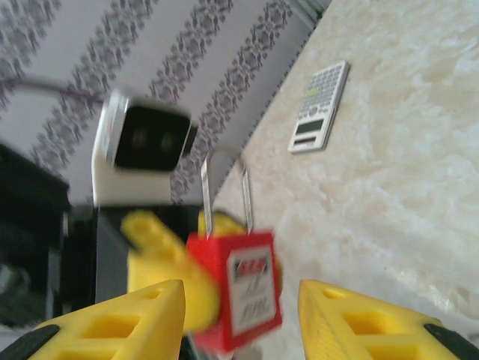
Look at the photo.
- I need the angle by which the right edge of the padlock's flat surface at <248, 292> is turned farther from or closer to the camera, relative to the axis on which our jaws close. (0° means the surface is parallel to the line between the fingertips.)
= farther by 45 deg
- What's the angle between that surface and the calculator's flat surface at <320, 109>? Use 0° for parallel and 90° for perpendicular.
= 82 deg
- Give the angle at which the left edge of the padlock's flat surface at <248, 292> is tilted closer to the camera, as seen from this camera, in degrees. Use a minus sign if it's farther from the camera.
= 47
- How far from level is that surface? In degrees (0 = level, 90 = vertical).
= 82 deg
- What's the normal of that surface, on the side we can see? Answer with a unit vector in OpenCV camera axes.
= [0.71, -0.15, -0.69]
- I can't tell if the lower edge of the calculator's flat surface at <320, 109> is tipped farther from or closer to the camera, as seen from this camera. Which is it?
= closer
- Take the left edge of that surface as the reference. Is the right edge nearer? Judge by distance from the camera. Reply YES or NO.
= YES
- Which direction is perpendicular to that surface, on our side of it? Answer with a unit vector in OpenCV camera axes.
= [-0.76, -0.41, -0.50]
